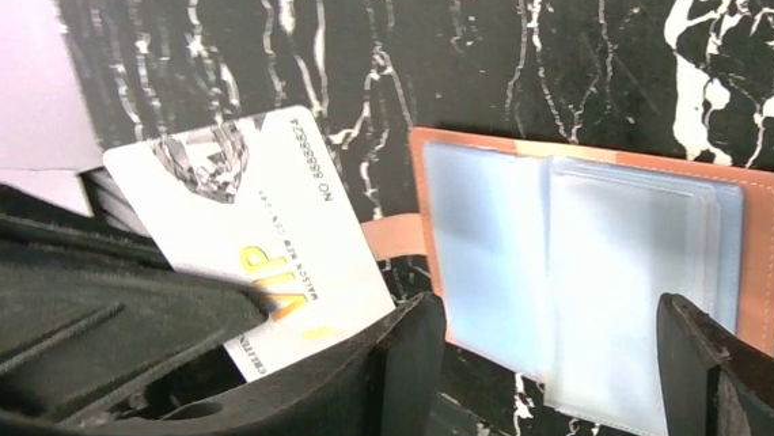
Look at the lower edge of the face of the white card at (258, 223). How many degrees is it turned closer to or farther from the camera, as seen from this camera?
28° farther

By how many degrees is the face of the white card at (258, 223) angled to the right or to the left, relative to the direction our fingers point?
11° right

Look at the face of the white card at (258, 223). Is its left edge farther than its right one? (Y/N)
Y

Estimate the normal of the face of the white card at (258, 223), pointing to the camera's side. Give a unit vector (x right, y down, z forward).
x=-0.09, y=0.44, z=-0.89

